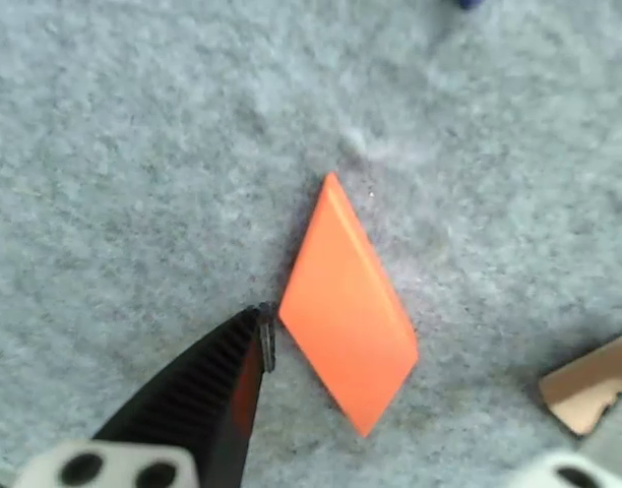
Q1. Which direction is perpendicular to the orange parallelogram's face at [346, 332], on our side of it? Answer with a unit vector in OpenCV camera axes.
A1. x=-0.04, y=0.46, z=-0.89

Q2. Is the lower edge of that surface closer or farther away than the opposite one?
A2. Farther away

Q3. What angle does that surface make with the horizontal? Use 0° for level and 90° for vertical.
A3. 3°

